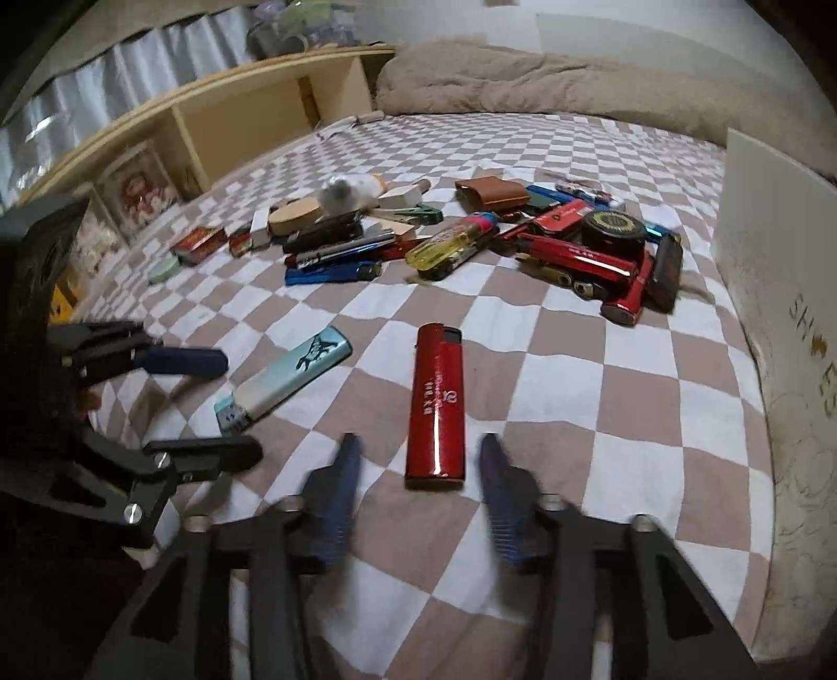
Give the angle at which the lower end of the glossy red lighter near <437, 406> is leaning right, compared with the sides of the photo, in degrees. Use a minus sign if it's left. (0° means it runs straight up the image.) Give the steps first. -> Ends: lower <436, 488>; upper <438, 323>
Result: -1
